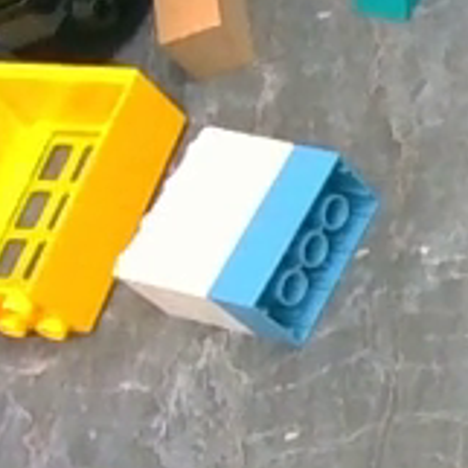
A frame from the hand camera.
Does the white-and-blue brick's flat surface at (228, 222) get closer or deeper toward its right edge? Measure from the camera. closer
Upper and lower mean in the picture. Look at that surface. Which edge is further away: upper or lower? upper
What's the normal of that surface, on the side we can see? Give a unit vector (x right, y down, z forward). (-0.52, -0.48, -0.71)
